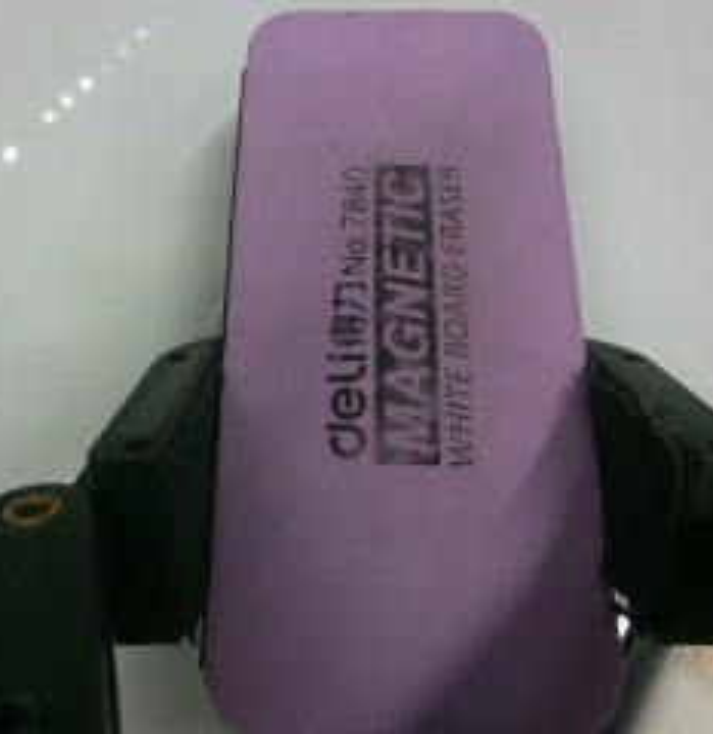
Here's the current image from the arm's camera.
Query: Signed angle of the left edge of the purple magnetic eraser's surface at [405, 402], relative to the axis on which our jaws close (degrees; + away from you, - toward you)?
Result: 0
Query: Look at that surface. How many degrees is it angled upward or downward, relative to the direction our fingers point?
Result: Upward by 35 degrees.
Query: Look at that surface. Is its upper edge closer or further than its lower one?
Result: Further.
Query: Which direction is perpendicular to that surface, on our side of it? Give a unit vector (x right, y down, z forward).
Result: [0.02, -0.31, -0.95]
